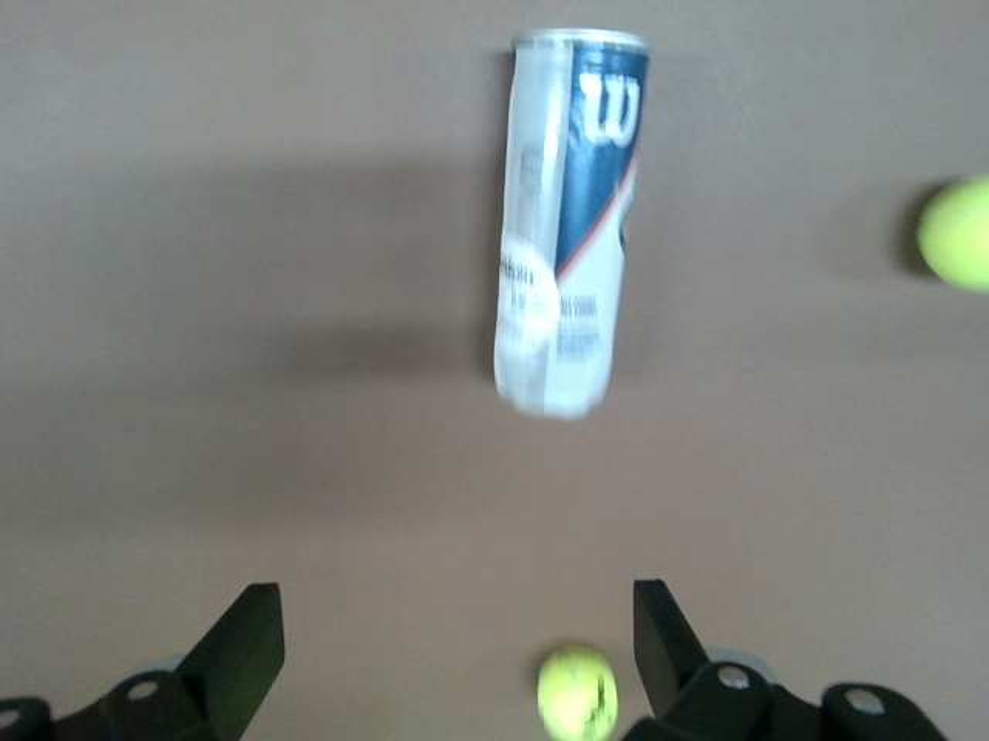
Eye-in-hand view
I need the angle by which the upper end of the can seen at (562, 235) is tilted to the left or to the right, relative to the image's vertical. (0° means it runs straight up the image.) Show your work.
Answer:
Ends: upper (581, 28); lower (545, 416)
Result: 5° right
